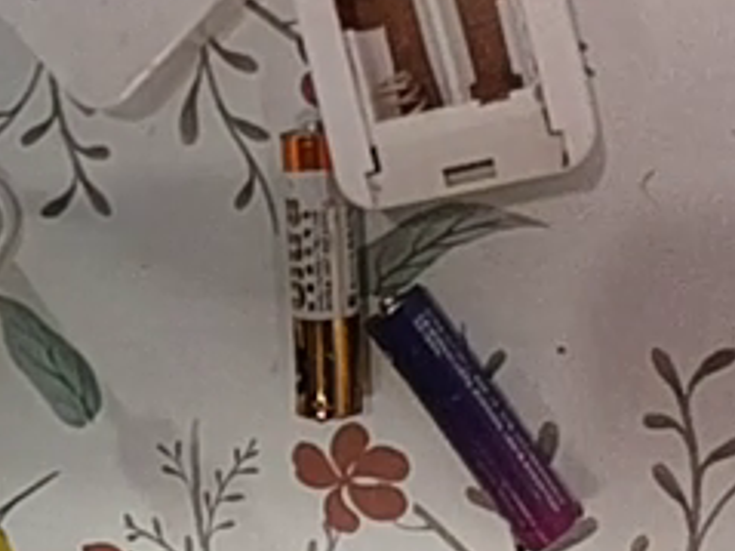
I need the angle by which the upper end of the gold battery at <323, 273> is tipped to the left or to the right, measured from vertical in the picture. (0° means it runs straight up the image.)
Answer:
To the left by 6°
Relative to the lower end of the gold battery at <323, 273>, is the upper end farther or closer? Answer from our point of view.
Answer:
Closer
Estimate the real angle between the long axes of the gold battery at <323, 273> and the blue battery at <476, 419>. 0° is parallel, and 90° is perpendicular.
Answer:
32°
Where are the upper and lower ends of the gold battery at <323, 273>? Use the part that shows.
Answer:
<305, 127> and <337, 419>
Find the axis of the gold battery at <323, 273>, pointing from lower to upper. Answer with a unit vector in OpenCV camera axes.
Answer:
x=-0.10, y=-0.98, z=-0.19
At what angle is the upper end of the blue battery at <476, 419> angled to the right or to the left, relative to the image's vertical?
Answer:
To the left by 34°
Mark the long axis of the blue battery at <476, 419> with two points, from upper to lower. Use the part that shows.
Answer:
<393, 299> and <556, 542>
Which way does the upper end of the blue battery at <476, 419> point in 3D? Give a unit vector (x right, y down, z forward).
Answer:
x=-0.60, y=-0.80, z=-0.01
